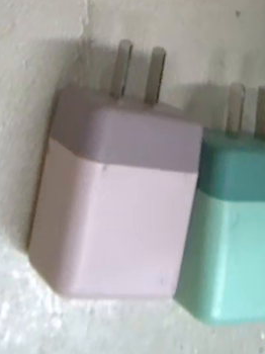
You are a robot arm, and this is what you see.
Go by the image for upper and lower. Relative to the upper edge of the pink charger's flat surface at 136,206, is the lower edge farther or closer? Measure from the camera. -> farther
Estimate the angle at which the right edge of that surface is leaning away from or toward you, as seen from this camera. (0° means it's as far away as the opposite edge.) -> away by 32°
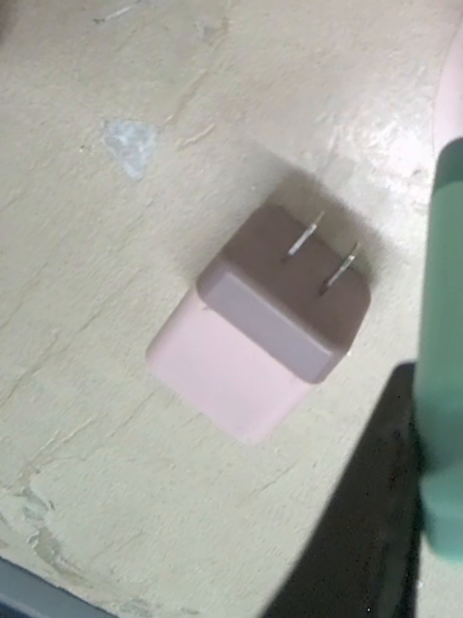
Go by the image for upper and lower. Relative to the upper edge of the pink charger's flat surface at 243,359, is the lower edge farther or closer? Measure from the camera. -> farther
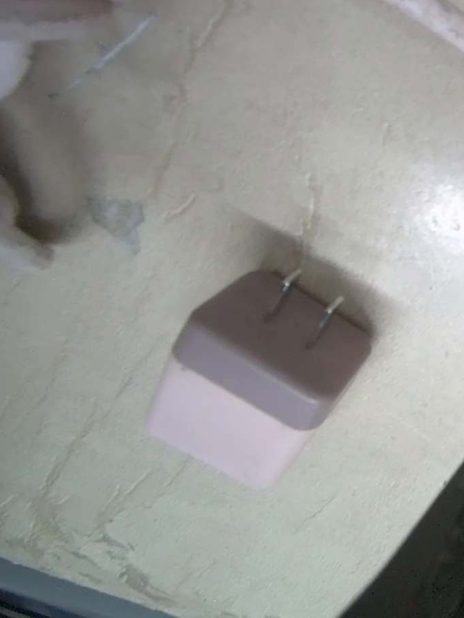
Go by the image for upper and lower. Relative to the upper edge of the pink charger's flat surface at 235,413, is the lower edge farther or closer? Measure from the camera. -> farther
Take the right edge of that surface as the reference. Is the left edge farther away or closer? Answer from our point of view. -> farther away
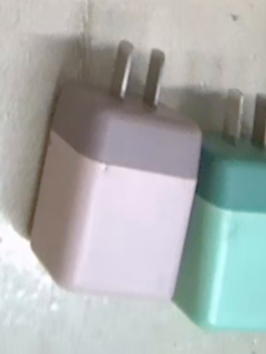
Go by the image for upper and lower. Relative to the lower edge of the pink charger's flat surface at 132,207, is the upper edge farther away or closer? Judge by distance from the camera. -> closer
